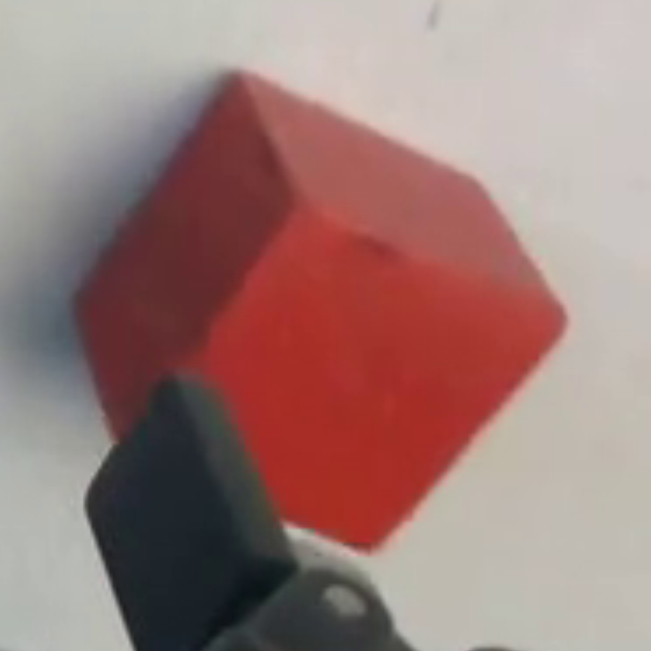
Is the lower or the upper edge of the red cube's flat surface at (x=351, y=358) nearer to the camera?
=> upper
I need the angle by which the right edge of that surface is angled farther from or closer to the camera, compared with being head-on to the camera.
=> farther by 16°
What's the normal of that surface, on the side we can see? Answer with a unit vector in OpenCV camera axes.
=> x=0.23, y=0.49, z=-0.84
